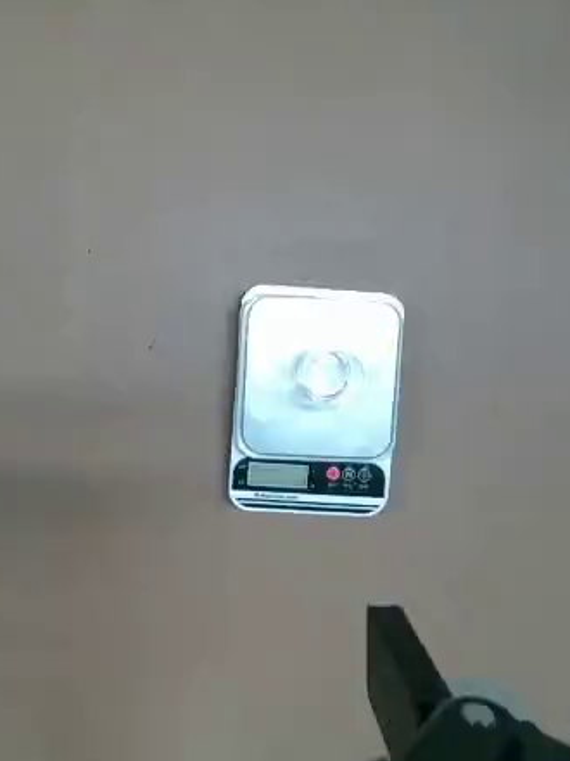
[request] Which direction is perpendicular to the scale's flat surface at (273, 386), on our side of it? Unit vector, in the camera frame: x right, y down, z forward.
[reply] [0.14, 0.11, -0.98]
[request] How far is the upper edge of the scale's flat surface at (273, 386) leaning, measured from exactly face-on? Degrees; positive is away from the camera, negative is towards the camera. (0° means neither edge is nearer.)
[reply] -7
